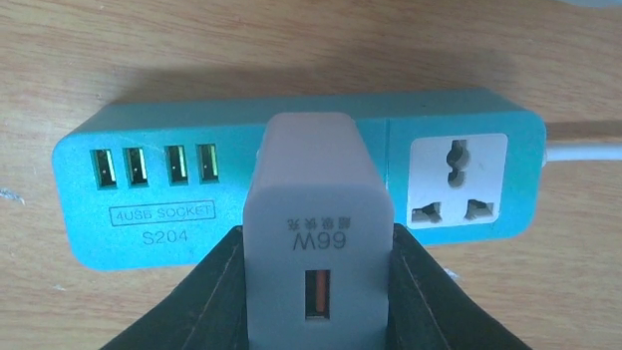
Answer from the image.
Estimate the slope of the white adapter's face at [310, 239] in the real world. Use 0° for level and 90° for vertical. 4 deg
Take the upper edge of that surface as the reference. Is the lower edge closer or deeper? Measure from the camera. deeper
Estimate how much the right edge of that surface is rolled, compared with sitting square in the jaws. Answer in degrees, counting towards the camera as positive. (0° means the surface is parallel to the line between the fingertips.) -3
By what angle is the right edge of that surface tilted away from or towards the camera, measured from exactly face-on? away from the camera by 2 deg
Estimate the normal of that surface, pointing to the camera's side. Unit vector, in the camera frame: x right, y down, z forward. [0.03, 0.39, -0.92]
